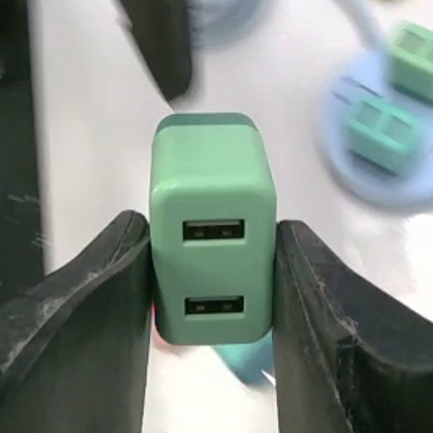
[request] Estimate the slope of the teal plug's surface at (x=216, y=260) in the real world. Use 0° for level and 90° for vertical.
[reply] 45 degrees
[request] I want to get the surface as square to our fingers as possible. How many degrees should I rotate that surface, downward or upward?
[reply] turn it 30 degrees downward
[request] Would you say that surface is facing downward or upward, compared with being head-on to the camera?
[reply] downward
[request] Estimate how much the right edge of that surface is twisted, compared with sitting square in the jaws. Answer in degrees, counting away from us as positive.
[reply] 5
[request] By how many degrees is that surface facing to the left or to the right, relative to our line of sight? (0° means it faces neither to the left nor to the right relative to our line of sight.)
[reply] 5 degrees to the right
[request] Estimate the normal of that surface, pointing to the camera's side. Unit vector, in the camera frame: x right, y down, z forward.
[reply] x=0.08, y=0.43, z=-0.90
